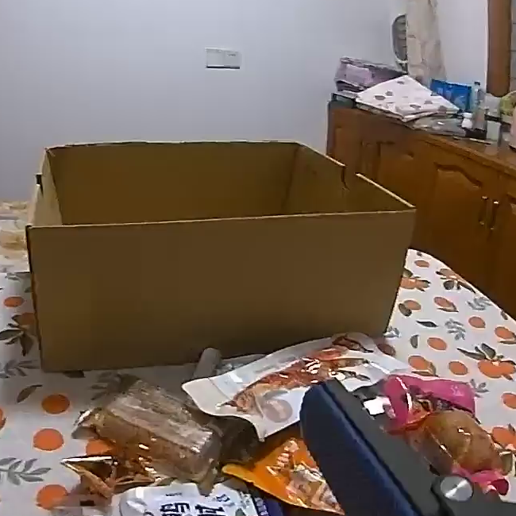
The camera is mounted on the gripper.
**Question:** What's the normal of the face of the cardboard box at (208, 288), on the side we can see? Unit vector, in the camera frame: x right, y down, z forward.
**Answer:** [0.34, 0.47, -0.81]

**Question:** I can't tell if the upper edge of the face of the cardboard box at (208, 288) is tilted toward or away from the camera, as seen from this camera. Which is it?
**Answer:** Toward.

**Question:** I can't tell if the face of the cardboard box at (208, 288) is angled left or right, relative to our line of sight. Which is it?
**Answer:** Right.

